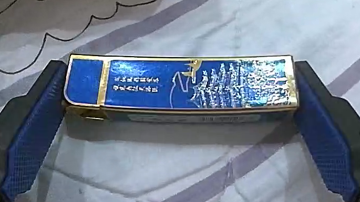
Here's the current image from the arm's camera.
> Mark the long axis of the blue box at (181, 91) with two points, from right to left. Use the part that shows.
(297, 87) and (64, 84)
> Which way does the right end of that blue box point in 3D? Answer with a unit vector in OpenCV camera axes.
(1.00, 0.02, -0.04)
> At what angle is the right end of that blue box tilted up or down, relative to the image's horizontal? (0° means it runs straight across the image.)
1 degree down.
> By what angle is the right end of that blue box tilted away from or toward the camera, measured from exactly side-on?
2 degrees toward the camera.
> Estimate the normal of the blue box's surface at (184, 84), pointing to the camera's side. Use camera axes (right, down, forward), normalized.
(-0.03, -0.32, -0.95)
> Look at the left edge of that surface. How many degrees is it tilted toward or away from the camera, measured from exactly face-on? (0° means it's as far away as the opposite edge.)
1 degree away from the camera.
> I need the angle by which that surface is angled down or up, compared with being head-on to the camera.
22 degrees up.
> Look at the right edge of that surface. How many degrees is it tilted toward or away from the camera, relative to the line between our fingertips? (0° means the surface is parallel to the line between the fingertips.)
3 degrees toward the camera.
